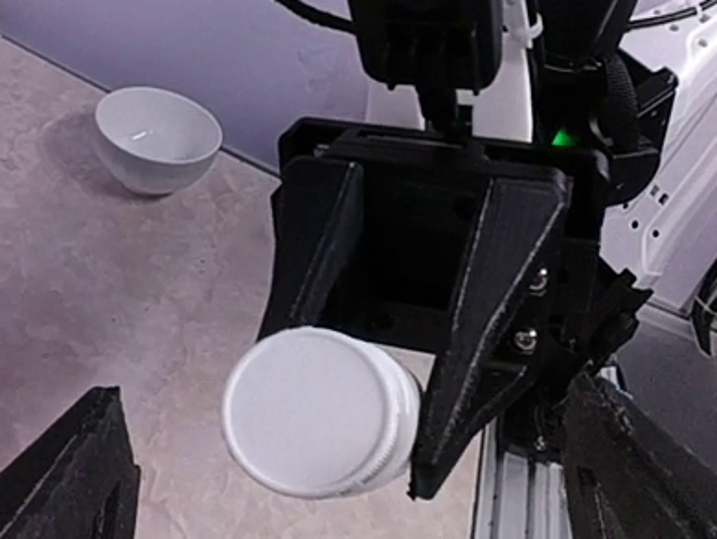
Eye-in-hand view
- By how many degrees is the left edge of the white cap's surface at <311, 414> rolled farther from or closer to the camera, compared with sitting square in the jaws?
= farther from the camera by 10 deg
